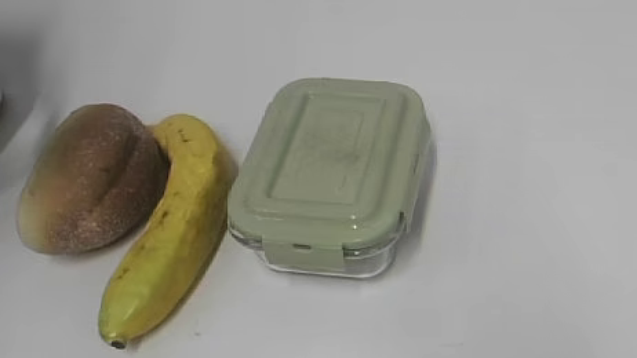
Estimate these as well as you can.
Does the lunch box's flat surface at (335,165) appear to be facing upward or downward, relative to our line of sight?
up

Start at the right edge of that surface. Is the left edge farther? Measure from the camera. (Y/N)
Y

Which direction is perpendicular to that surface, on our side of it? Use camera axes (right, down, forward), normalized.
[-0.15, -0.71, -0.69]

